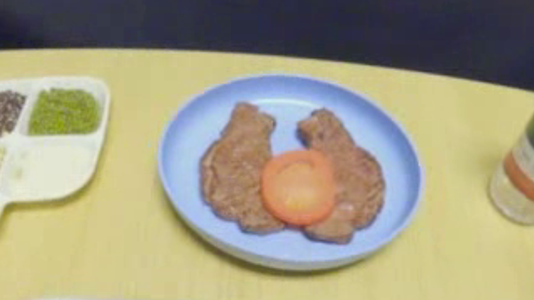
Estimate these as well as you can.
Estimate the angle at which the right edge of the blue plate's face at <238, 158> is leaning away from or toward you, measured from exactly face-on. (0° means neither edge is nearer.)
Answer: 3° away
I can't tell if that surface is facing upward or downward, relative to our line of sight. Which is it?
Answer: up
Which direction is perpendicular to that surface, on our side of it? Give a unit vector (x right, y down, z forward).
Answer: [0.08, -0.68, -0.73]
